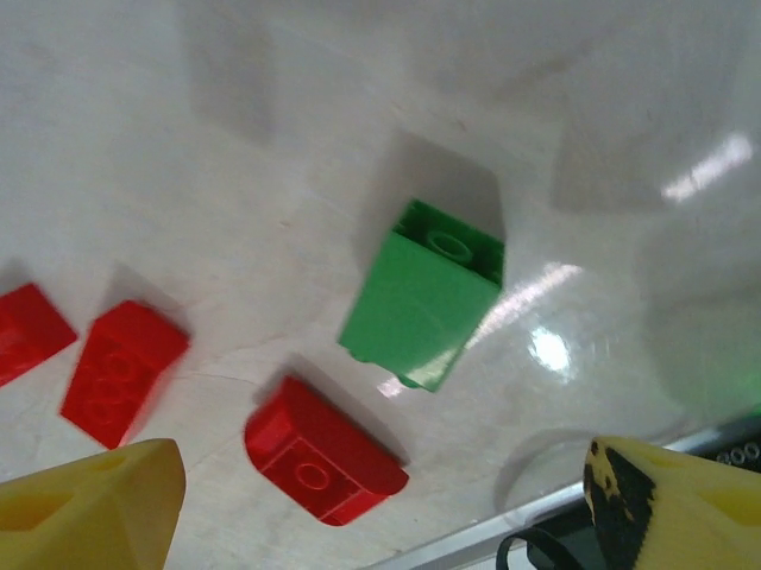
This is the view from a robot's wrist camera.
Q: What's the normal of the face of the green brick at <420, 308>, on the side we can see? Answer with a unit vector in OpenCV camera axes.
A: (-0.24, 0.42, -0.88)
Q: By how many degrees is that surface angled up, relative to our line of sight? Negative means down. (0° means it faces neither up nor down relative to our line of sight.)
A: -28
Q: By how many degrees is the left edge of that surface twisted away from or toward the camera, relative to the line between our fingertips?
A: away from the camera by 14°
